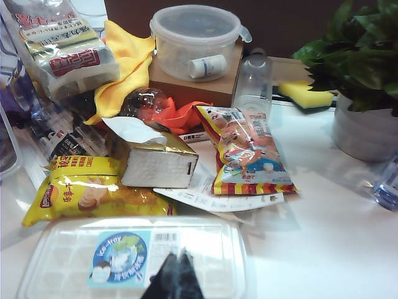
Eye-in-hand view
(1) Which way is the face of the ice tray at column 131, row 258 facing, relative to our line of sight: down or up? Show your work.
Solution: Normal (right, down, forward): [0.01, -0.71, -0.70]
Result: Up
